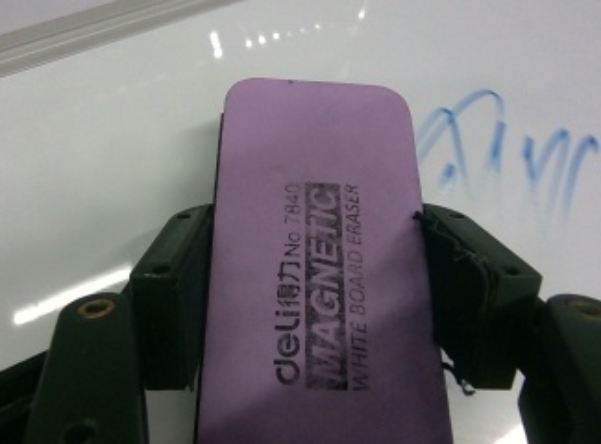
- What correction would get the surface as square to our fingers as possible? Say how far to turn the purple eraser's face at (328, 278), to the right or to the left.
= Turn it left by 4 deg
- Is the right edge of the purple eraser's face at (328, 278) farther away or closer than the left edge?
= Farther away
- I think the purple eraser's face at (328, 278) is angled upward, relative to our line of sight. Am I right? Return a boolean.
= True
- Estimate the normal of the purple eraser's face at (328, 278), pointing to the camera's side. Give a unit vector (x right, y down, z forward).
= (0.11, -0.37, -0.92)
